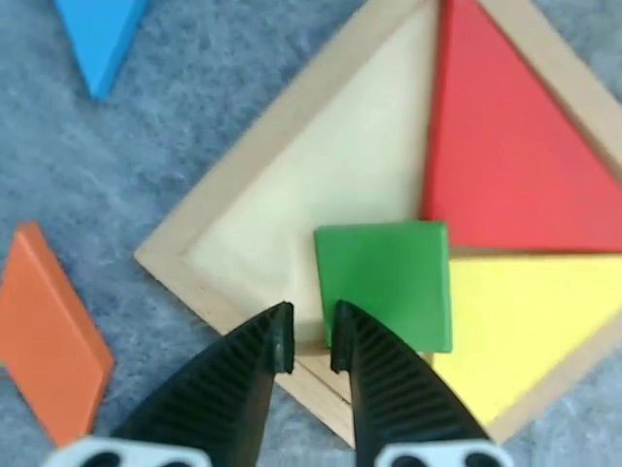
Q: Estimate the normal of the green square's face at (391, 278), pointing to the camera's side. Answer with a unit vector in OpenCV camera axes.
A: [-0.28, 0.25, -0.93]
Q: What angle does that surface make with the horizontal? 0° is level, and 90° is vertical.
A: 13 degrees
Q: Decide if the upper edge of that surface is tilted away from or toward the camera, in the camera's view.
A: toward
